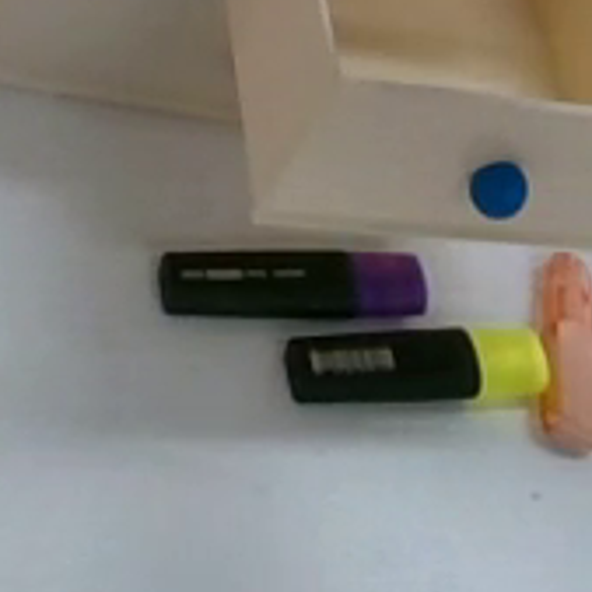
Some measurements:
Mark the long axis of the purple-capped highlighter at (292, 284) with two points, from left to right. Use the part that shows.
(158, 283) and (425, 285)
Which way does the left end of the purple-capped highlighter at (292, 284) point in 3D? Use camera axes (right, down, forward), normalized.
x=-0.93, y=-0.01, z=-0.38
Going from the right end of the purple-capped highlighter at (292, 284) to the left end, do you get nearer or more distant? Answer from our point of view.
nearer
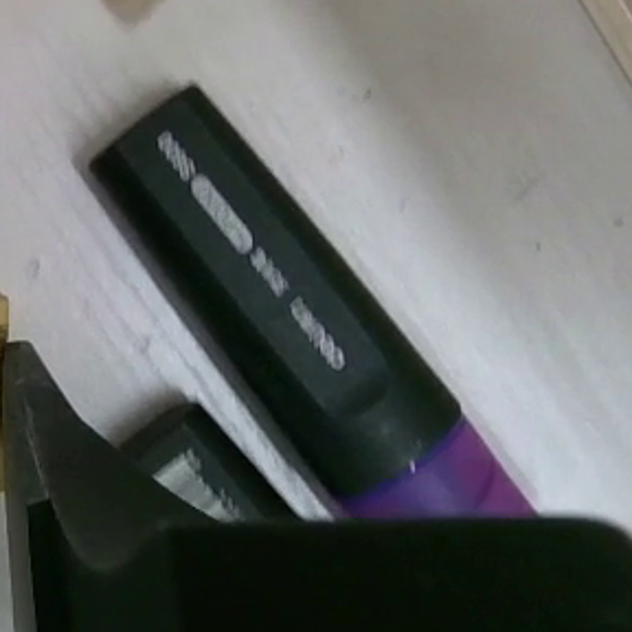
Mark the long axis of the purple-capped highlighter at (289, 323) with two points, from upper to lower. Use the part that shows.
(129, 130) and (474, 549)
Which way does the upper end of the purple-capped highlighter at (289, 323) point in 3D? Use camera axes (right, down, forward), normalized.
x=-0.59, y=-0.76, z=-0.26
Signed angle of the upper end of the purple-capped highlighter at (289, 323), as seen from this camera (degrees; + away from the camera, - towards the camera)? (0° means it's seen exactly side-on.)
-15
